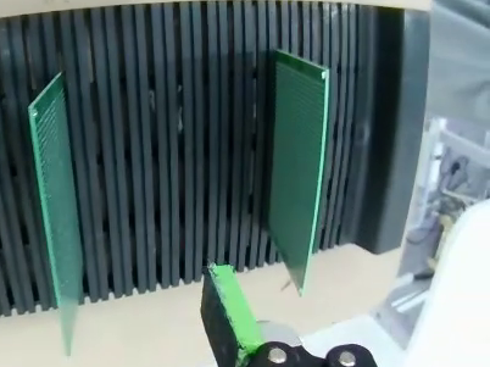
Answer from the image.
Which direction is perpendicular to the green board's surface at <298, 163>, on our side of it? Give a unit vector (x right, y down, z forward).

(-0.97, 0.06, -0.25)

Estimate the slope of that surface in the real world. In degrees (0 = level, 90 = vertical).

77°

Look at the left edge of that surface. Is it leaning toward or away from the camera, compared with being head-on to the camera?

away from the camera

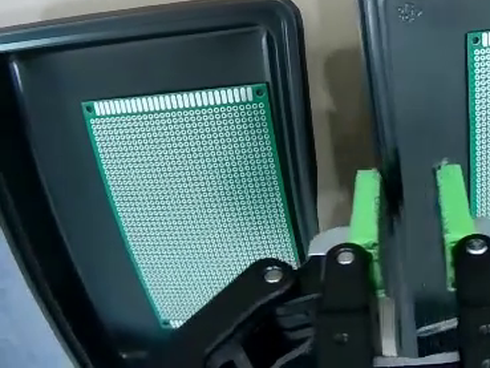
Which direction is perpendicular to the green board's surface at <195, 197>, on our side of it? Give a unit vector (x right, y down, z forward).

(-0.11, 0.46, -0.88)

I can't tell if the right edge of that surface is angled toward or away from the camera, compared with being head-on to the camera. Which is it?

toward the camera

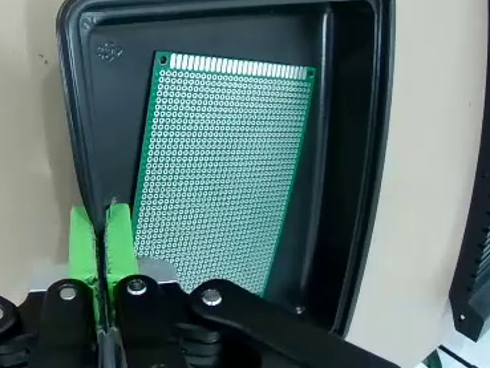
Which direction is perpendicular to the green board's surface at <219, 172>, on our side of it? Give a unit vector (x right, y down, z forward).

(0.57, 0.38, -0.73)

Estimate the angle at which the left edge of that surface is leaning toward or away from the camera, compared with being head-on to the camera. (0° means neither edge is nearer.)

34° toward the camera

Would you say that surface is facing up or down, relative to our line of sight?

down

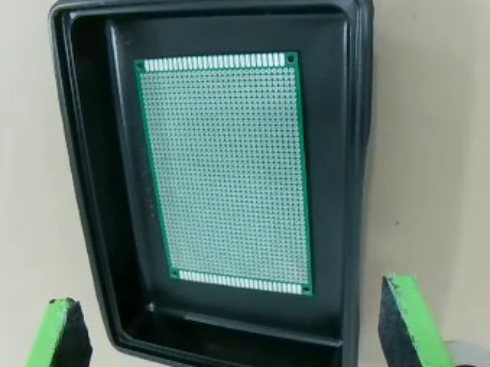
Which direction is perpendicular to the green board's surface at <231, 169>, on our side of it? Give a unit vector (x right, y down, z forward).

(-0.36, 0.38, -0.85)

